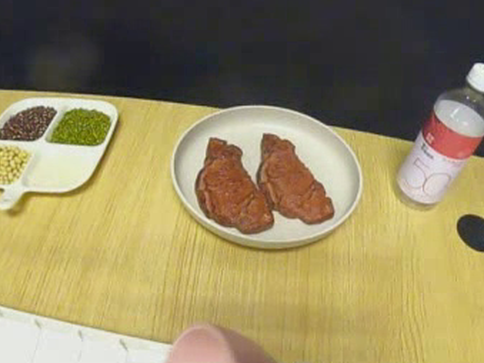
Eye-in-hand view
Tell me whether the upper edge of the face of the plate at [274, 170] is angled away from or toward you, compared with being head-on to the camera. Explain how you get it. Normal (right, down, forward): (0.05, -0.64, -0.77)
Result: Away from me.
